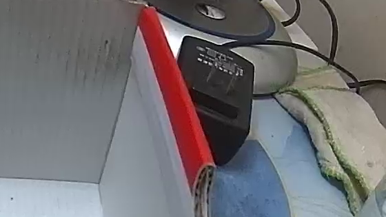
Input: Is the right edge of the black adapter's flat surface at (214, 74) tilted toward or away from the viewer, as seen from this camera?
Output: Away.
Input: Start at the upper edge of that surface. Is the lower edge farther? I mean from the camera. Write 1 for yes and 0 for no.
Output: 0
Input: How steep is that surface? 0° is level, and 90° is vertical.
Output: 1°.
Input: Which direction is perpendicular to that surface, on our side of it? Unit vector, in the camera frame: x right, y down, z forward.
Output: x=0.34, y=-0.77, z=-0.55
